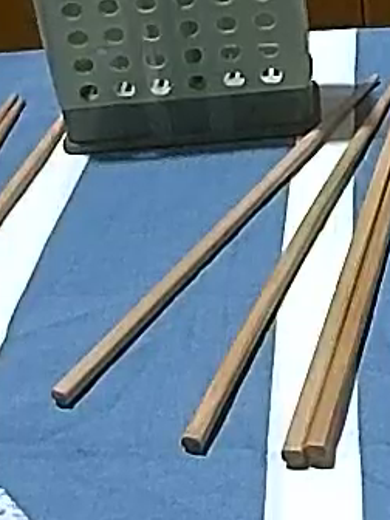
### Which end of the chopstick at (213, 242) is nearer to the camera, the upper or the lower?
the lower end

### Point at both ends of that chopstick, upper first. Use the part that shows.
(371, 80) and (56, 402)

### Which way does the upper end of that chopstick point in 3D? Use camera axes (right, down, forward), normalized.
[0.53, -0.54, 0.65]

